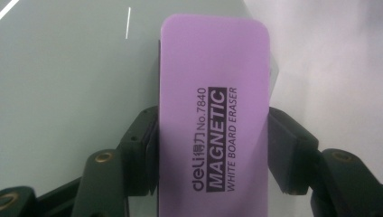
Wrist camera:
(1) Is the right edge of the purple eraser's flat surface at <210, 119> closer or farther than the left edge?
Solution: farther
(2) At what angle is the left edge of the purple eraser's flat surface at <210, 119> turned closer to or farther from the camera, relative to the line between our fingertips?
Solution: closer by 5°
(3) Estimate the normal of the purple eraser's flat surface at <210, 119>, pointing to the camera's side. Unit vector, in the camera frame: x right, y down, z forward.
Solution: x=0.09, y=-0.04, z=-0.99
